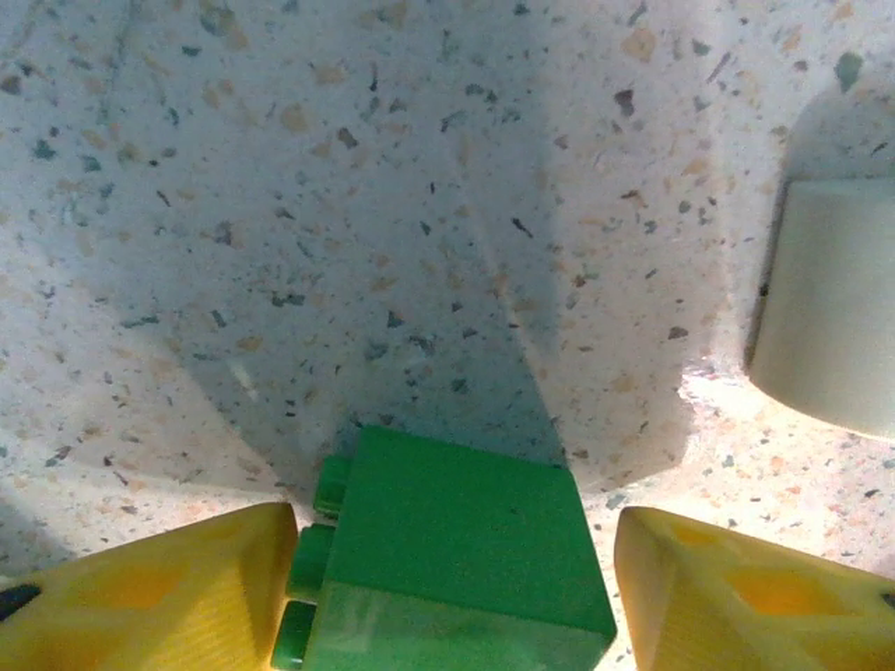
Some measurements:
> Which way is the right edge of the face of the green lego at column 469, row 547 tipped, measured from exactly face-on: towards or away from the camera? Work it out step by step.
Normal (right, down, forward): x=0.25, y=-0.83, z=-0.50
Result: Away.
